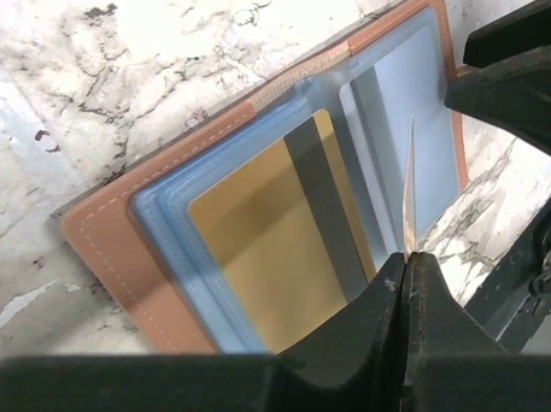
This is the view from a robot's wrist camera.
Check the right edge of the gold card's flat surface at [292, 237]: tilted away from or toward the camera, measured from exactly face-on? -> away from the camera
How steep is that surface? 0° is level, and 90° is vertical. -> 2°
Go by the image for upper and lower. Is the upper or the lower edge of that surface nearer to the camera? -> the upper edge
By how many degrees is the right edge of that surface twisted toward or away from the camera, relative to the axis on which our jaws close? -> away from the camera by 52°
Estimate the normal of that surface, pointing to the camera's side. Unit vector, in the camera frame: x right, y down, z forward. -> x=0.61, y=0.26, z=-0.75
